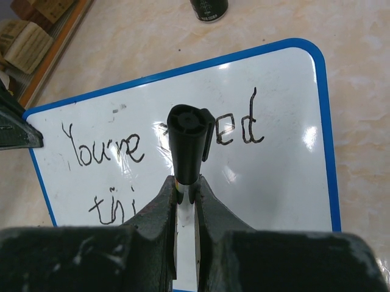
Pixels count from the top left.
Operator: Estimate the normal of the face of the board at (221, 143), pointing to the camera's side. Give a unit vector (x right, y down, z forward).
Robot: (-0.36, 0.22, -0.91)
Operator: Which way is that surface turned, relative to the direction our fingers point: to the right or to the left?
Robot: to the left
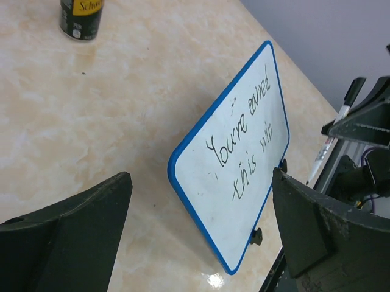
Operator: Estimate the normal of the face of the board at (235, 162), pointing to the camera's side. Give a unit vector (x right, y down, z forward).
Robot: (0.79, 0.04, -0.61)
